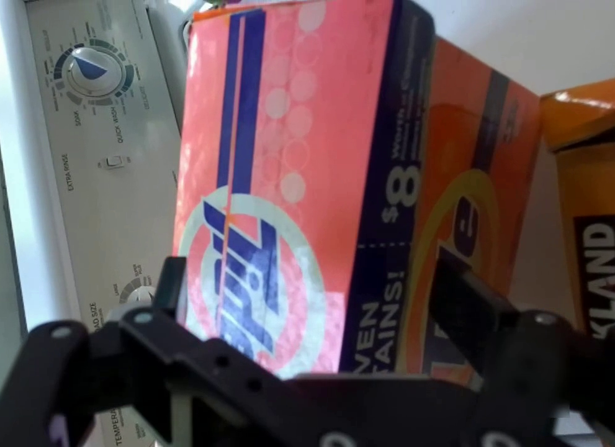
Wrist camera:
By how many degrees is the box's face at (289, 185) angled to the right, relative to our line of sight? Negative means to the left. -39
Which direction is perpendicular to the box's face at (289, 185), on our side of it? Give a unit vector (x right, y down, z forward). [-0.59, 0.05, -0.80]
